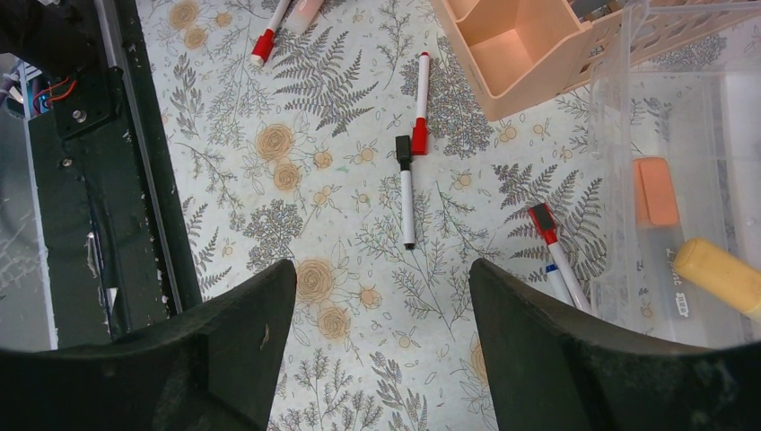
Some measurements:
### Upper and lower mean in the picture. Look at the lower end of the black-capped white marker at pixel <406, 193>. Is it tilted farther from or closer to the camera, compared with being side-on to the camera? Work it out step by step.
Ends: lower <409, 249>; upper <403, 135>
Axis, upper to lower (right, down, forward): x=0.04, y=0.97, z=-0.22
Result: Closer to the camera.

